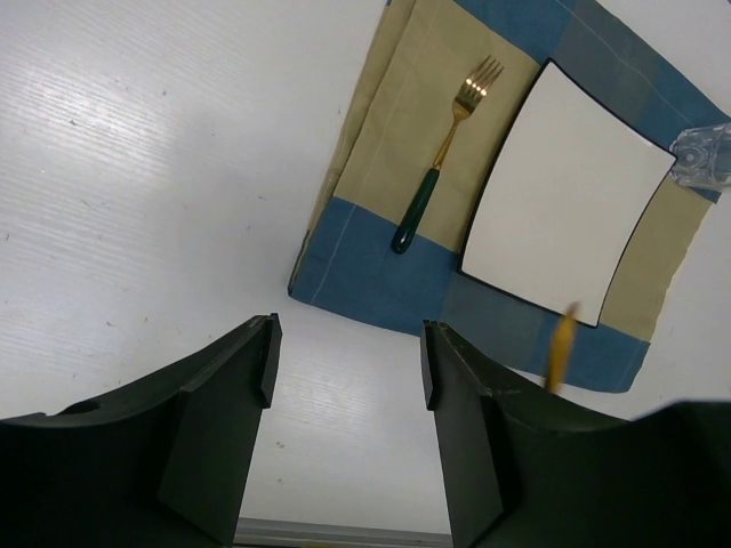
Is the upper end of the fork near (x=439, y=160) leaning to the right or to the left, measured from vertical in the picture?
Right.
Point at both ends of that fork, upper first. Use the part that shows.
(x=489, y=55) and (x=395, y=252)
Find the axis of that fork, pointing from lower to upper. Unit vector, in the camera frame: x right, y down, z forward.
(0.42, -0.90, -0.04)
